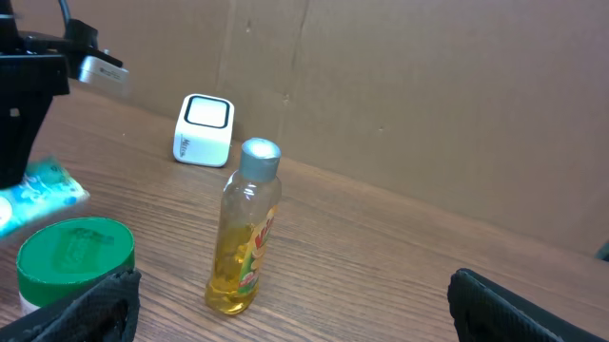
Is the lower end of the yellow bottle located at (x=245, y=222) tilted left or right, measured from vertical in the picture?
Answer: left
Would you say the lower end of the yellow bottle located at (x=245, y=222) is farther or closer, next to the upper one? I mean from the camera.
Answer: farther
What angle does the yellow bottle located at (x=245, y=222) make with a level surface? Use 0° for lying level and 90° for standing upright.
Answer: 84°
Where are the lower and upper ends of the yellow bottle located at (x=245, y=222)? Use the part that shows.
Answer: (x=226, y=313) and (x=263, y=139)
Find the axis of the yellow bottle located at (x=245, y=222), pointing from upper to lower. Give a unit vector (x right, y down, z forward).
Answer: x=-0.24, y=0.91, z=0.33
